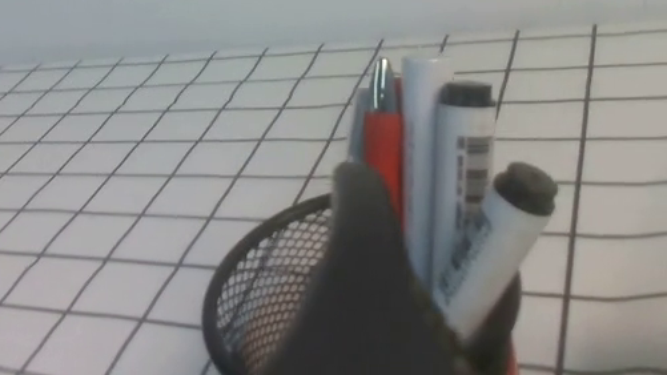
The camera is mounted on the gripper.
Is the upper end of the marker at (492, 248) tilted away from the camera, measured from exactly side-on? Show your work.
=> Ends: upper (539, 169); lower (445, 327)
Axis, lower to upper (right, down, forward): x=0.38, y=-0.79, z=-0.48
Result: No.
